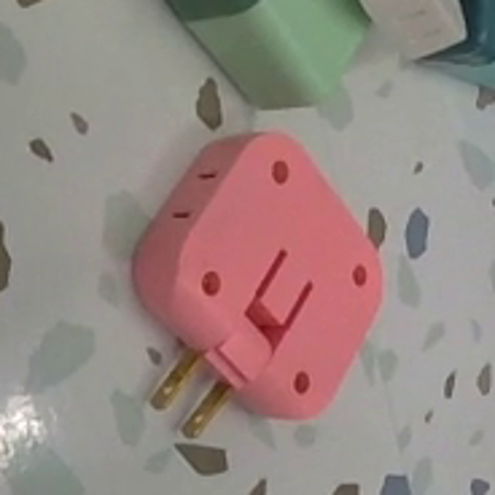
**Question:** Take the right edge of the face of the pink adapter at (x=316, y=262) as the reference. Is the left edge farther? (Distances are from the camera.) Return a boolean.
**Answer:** false

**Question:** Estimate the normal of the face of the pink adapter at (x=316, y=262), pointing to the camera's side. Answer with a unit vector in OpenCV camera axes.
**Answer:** (0.68, -0.01, -0.73)

